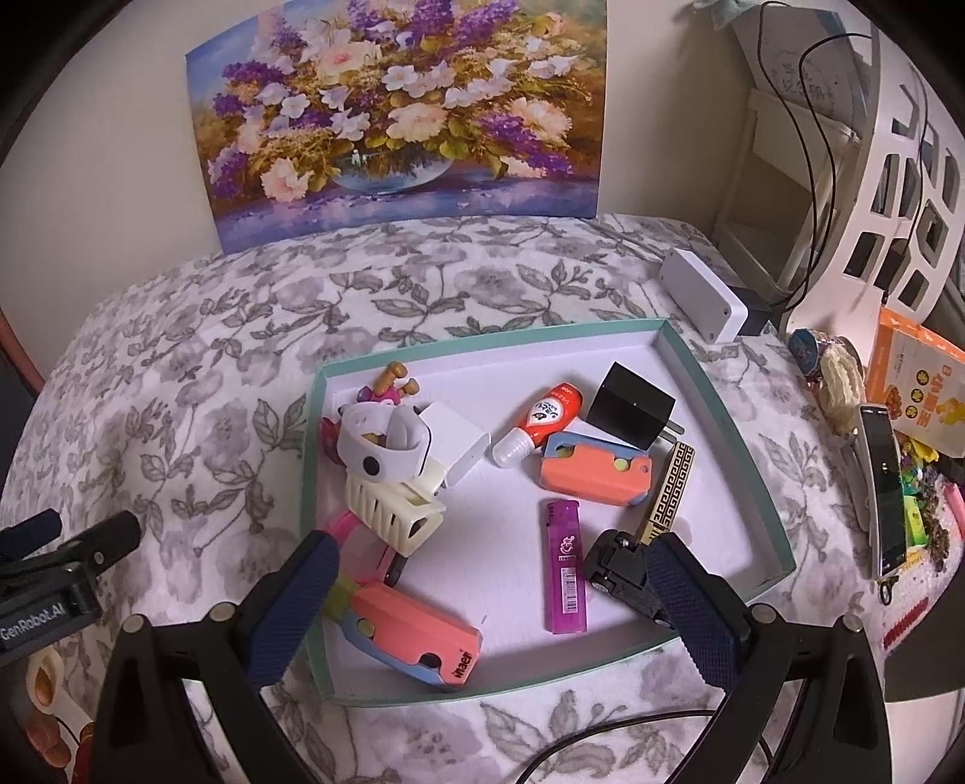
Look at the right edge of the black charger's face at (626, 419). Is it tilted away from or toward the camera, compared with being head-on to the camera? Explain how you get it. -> Normal (right, down, forward): [-0.52, 0.63, -0.58]
Result: Toward the camera.
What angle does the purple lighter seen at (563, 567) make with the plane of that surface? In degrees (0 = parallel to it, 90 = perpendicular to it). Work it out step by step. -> Ends: lower (567, 634); upper (557, 499)
Axis, upper to lower (right, down, forward): [0.00, 0.79, -0.61]
Other normal: [-0.52, 0.63, -0.58]
Result: 58°.
